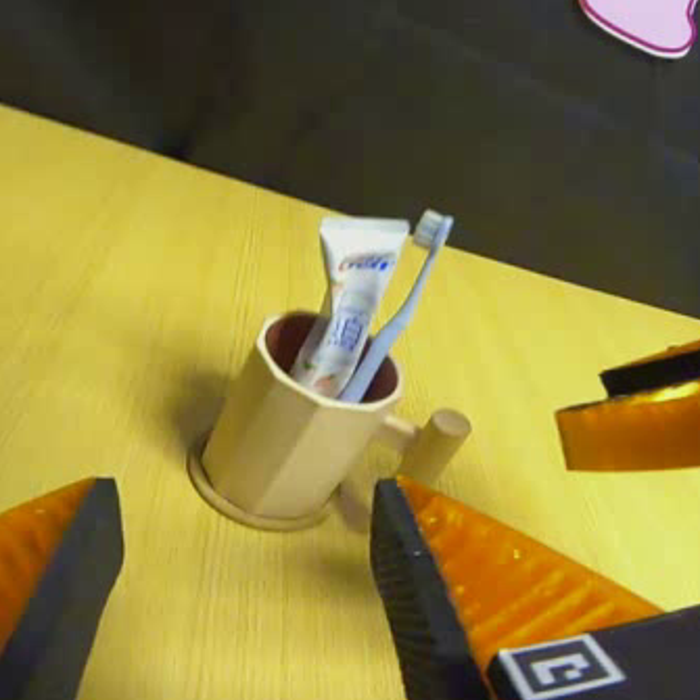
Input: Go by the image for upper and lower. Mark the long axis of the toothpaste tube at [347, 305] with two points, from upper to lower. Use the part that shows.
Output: [369, 214] and [323, 395]
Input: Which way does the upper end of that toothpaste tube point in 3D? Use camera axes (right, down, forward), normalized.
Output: (0.20, -0.86, -0.47)
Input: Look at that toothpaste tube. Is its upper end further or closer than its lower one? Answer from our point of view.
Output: Closer.
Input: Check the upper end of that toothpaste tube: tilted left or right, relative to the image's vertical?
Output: Right.
